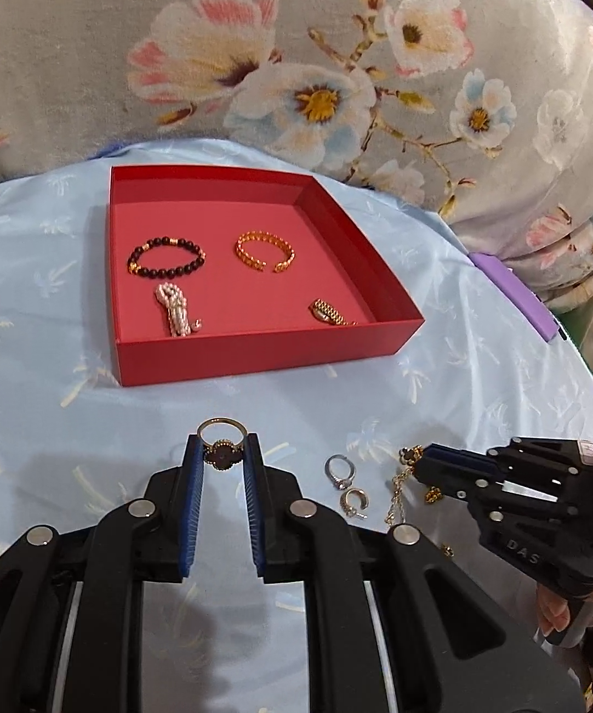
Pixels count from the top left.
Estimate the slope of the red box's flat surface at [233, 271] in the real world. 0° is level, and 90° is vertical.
7 degrees.
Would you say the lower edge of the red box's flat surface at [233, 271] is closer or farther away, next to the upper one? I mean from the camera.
Closer.
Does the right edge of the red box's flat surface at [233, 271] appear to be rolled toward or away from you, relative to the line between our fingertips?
Away from me.
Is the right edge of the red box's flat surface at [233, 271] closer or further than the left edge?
Further.
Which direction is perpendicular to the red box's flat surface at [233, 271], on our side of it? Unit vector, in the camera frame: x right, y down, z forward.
x=0.35, y=-0.56, z=-0.75
